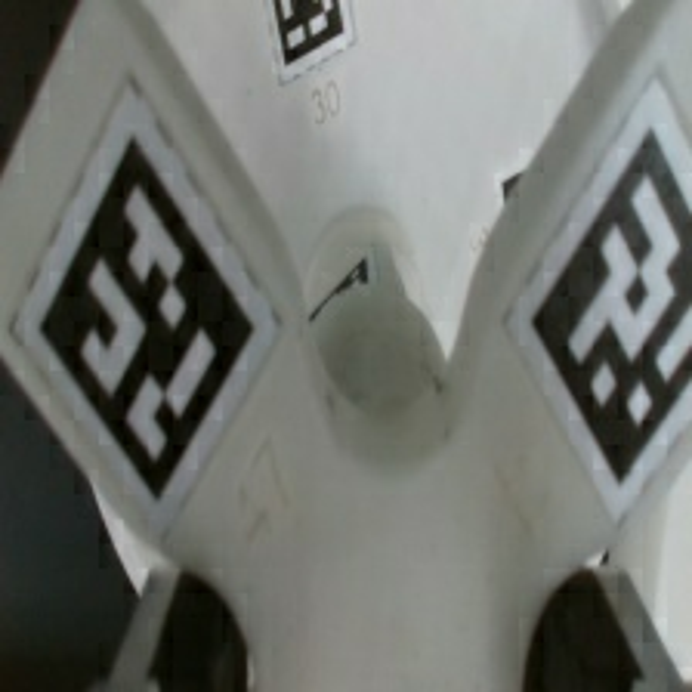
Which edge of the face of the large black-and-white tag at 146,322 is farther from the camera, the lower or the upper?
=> lower
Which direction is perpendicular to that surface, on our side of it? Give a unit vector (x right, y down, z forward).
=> x=0.02, y=0.37, z=-0.93
